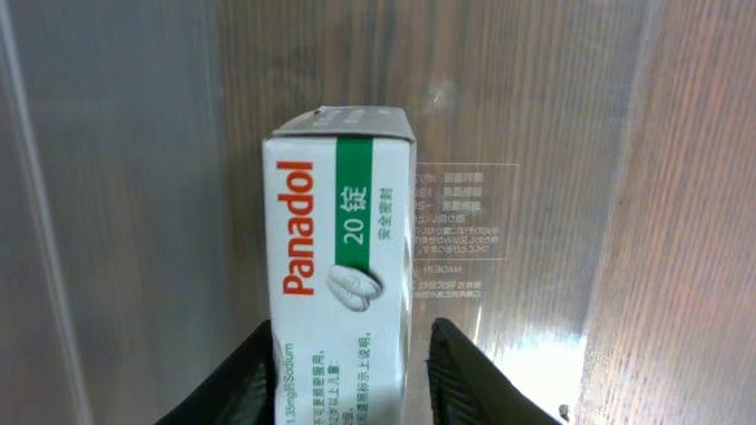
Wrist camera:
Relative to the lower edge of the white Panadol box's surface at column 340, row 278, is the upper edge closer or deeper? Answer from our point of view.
Closer

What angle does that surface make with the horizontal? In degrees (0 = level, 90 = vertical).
3°

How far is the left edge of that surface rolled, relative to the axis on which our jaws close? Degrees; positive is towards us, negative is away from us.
1

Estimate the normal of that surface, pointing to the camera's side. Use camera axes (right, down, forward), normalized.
x=0.06, y=0.29, z=-0.96

